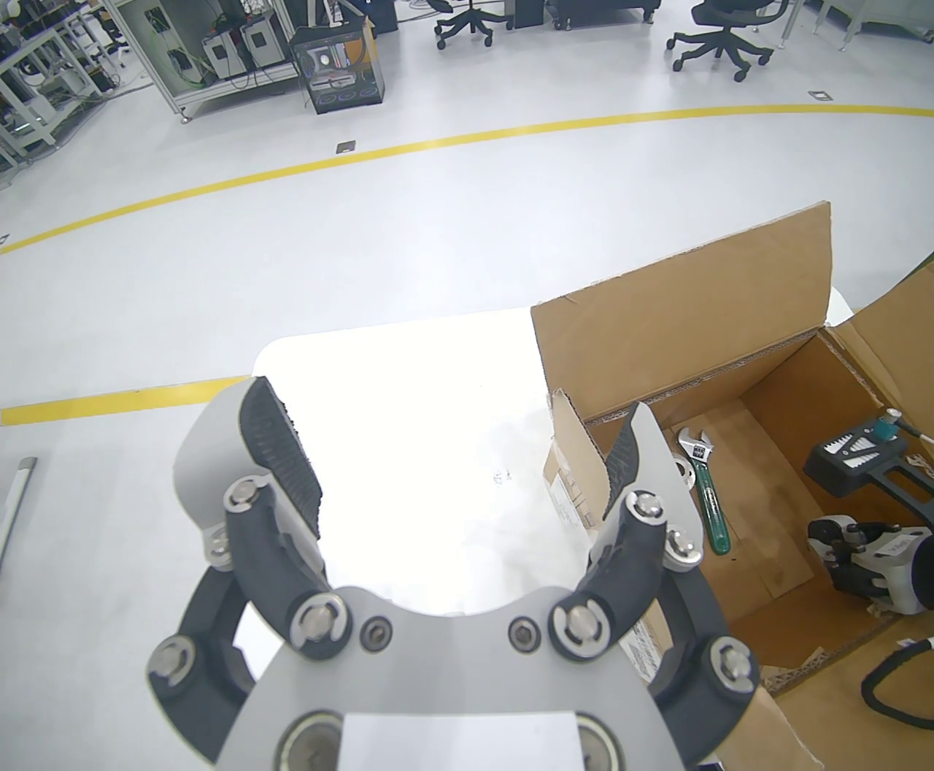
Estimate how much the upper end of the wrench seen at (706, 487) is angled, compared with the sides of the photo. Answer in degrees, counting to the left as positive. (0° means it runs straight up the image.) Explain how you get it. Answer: Ends: upper (690, 426); lower (722, 554)
Result: 14
